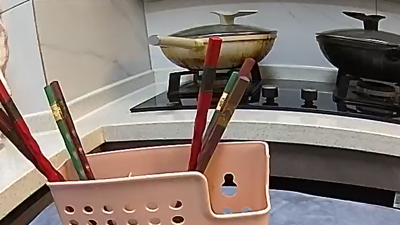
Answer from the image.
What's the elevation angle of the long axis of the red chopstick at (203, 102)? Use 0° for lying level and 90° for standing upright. 75 degrees
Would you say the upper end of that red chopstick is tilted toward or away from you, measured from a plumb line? Toward me
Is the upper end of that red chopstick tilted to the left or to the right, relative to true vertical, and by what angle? To the right by 13 degrees
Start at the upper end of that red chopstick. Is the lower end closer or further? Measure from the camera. Further
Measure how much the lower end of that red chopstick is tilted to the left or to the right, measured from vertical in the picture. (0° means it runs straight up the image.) To the left by 10 degrees
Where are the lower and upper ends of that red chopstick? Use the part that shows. (192, 170) and (216, 36)
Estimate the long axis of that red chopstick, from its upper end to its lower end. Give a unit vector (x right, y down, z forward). [-0.15, 0.92, 0.37]
